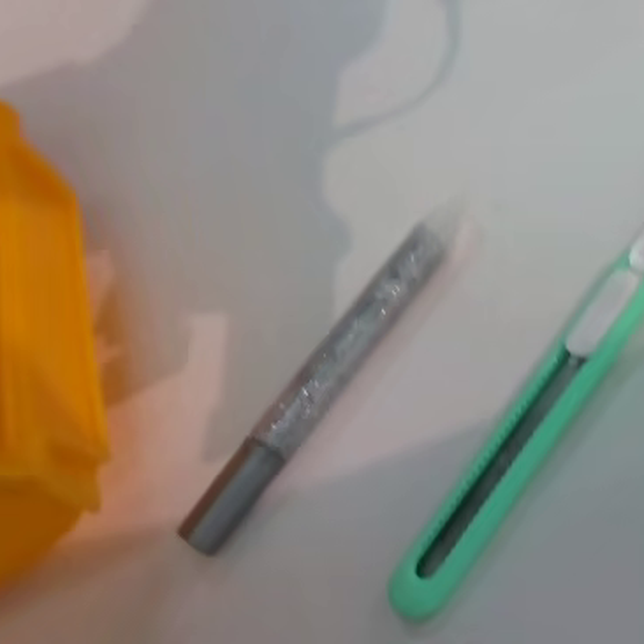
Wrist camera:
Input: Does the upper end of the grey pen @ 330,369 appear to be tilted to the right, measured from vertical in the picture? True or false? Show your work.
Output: Ends: upper 457,208; lower 191,546
Result: True.
